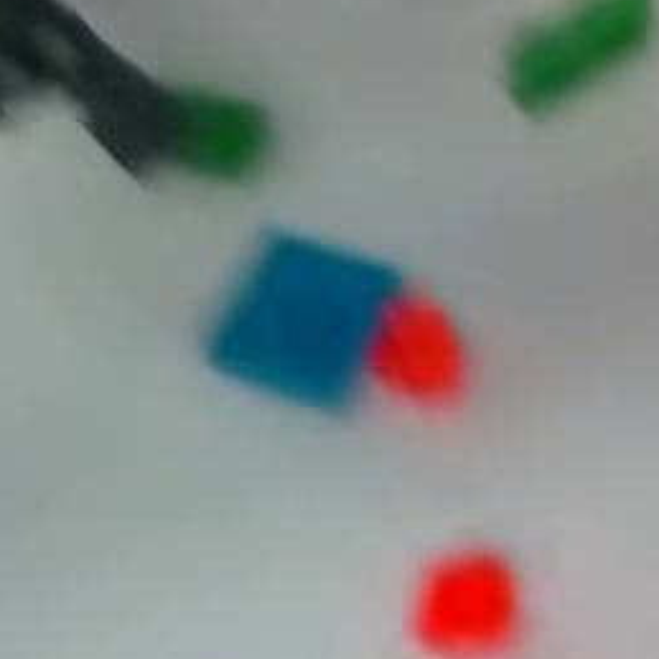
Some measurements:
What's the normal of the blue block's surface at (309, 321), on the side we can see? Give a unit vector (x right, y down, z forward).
(-0.02, -0.53, -0.85)

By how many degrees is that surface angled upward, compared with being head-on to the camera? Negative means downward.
32

